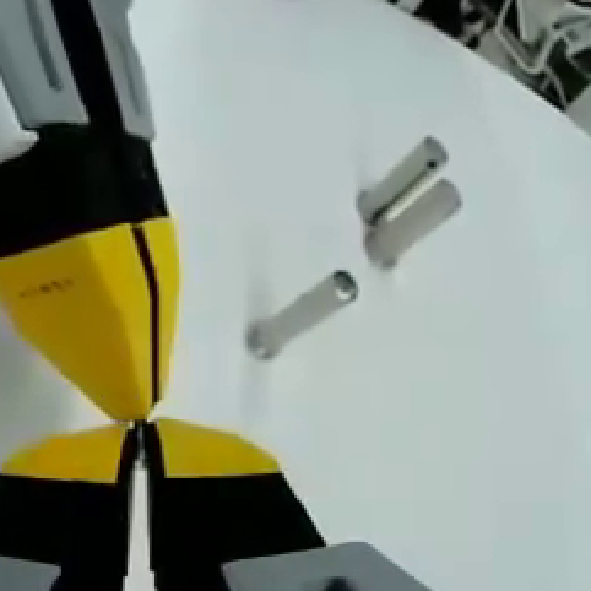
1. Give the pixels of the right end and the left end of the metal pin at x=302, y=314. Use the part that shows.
x=355, y=279 and x=249, y=348
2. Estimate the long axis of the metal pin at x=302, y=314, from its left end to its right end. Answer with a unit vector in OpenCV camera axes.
x=0.56, y=-0.40, z=-0.73
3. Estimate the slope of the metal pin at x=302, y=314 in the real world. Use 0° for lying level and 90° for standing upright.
89 degrees
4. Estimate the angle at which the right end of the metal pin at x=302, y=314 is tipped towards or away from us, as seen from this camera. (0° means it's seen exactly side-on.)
Towards by 48 degrees
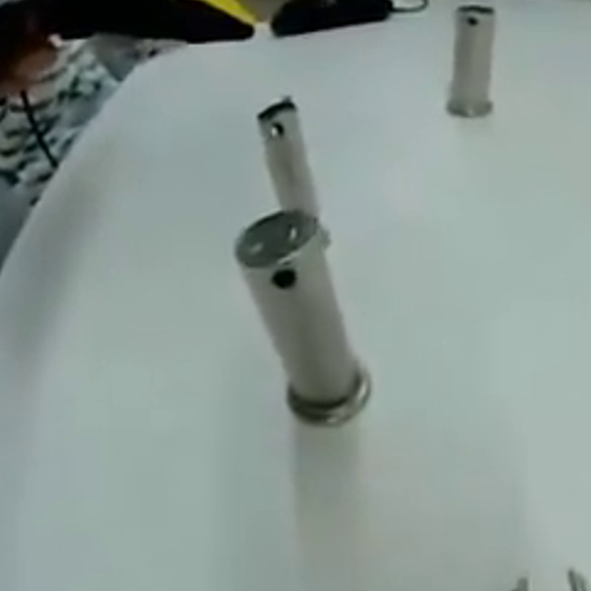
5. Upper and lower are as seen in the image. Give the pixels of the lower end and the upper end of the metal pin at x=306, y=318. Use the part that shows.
x=342, y=423 and x=275, y=213
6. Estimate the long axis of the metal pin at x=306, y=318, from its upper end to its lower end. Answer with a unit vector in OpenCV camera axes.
x=0.24, y=0.68, z=0.69
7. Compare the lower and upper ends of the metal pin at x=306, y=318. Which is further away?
Lower
